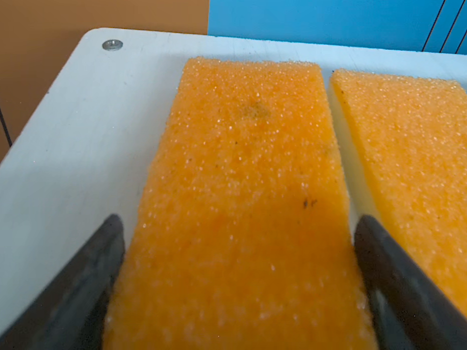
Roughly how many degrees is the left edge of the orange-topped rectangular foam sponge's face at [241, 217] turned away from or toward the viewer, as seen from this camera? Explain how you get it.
Normal (right, down, forward): (0.05, -0.66, -0.75)
Result: Toward the viewer by 5°
